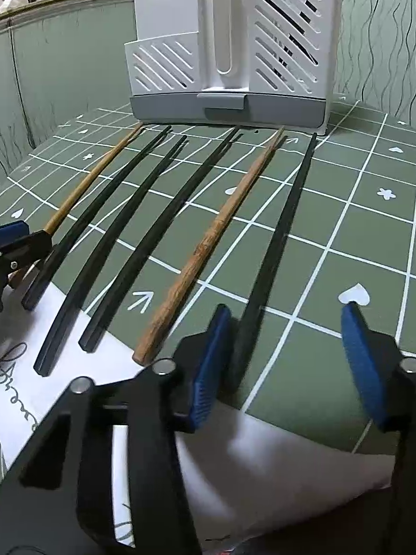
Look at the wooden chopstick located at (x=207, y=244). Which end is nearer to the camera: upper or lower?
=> Lower
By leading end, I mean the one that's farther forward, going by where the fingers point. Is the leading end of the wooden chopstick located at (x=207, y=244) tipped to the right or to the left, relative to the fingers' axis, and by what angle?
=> Right by 17 degrees
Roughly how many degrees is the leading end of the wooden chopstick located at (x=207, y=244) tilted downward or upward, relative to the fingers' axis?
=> Up by 30 degrees
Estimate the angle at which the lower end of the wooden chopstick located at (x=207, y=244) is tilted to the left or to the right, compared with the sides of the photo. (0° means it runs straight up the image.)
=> Left by 32 degrees
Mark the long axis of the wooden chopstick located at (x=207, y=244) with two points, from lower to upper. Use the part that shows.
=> (x=139, y=364) and (x=284, y=128)
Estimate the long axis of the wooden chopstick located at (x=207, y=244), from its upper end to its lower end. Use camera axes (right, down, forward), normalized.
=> (-0.41, 0.75, -0.51)
